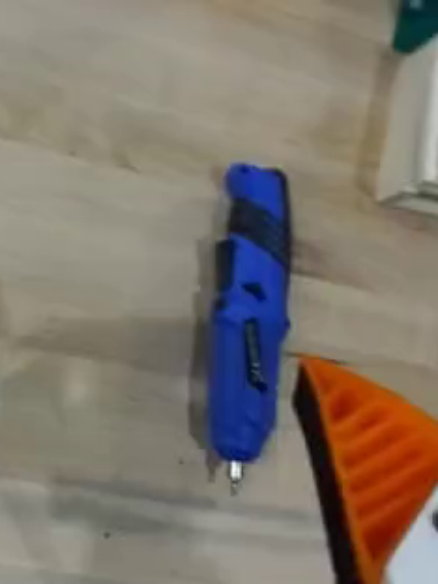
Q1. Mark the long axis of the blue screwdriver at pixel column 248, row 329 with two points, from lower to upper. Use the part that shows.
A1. column 232, row 493 and column 265, row 164

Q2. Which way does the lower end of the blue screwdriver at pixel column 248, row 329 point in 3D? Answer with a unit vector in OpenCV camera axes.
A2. (-0.10, 0.98, -0.16)

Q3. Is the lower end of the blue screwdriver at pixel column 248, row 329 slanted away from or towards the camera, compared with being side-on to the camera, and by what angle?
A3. 7 deg towards

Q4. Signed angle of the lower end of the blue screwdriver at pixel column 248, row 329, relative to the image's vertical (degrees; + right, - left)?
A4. -6

